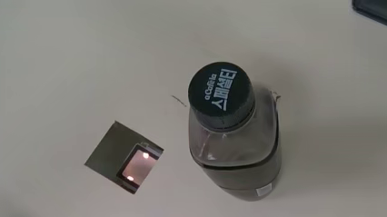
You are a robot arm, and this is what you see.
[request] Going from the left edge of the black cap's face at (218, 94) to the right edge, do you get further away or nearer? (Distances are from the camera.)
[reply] Nearer
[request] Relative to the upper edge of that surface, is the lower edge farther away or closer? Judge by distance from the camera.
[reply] Closer
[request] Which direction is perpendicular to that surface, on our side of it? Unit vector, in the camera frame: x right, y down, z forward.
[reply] (-0.23, -0.45, -0.86)
